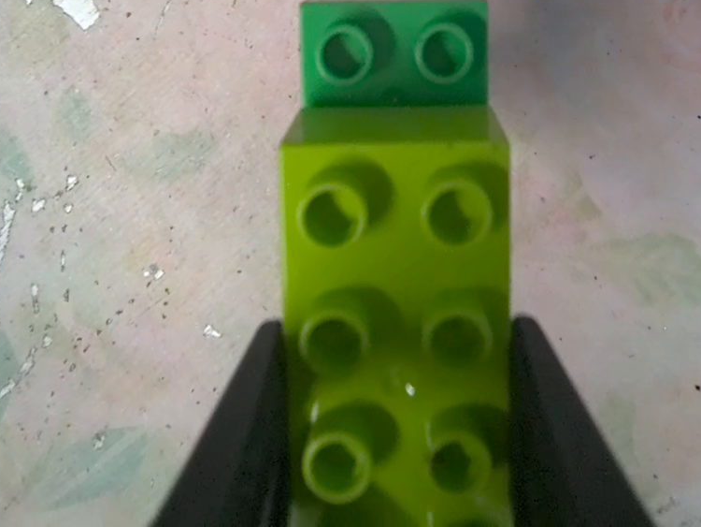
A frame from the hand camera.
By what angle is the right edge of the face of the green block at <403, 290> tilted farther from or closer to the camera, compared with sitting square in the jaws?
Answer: 0°
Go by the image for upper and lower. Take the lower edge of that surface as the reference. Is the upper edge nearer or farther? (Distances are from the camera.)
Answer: nearer
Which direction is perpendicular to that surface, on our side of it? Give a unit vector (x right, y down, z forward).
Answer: [-0.06, 0.37, -0.93]
